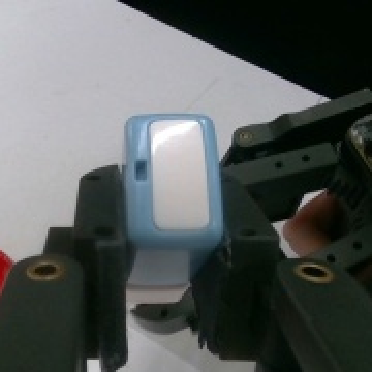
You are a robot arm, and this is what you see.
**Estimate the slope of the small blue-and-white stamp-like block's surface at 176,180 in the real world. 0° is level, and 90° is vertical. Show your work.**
Normal (right, down, forward): x=0.11, y=-0.39, z=-0.91
Up: x=0.32, y=-0.73, z=-0.60
Result: 30°

